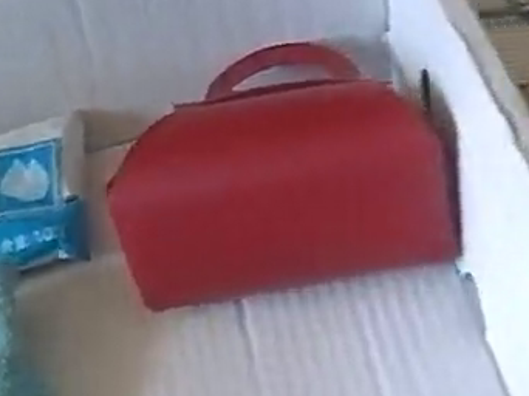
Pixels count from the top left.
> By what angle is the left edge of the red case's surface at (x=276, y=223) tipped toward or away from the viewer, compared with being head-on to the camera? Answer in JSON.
{"direction": "away", "degrees": 1}
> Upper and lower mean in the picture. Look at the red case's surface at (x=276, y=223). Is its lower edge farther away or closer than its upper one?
farther away
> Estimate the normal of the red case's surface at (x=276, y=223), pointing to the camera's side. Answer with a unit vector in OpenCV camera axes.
(-0.03, 0.52, -0.86)
